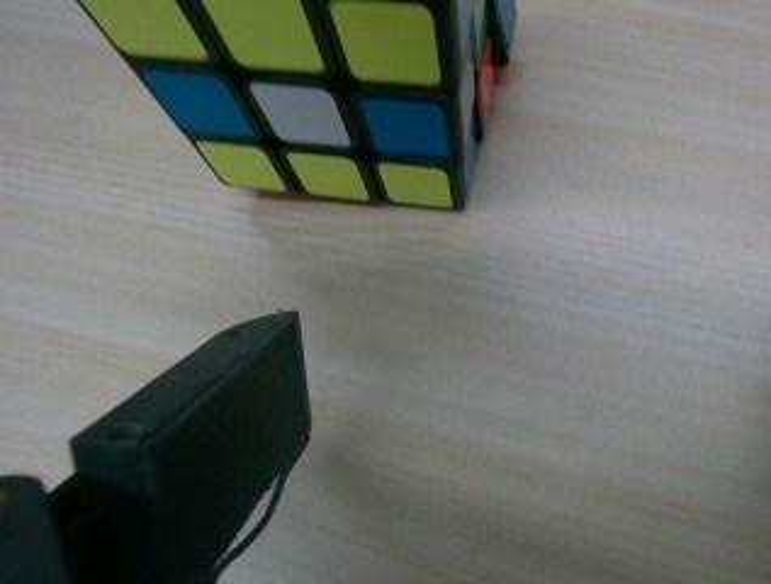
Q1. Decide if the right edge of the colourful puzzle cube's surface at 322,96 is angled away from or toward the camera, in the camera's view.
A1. Toward

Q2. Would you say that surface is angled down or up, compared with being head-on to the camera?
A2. Down

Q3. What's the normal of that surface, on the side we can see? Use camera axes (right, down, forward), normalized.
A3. [-0.20, 0.91, -0.36]

